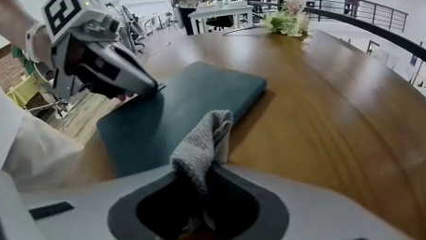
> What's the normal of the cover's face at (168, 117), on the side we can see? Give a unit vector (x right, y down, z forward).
(-0.12, -0.66, -0.74)
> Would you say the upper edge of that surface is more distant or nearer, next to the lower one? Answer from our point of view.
More distant.
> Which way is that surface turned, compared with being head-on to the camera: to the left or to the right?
To the left.
